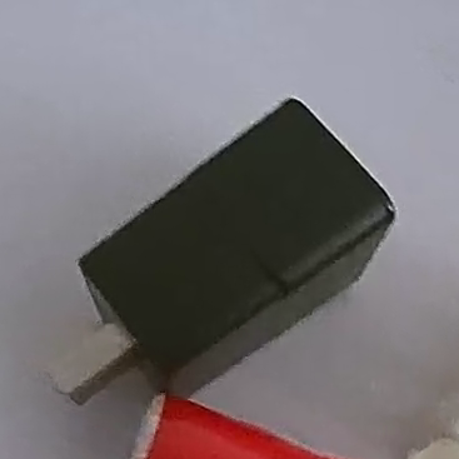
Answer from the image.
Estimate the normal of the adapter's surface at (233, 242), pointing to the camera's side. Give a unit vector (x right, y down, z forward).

(0.02, -0.35, -0.94)

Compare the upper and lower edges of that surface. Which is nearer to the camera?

lower

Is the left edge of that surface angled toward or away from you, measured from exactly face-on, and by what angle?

toward by 1°

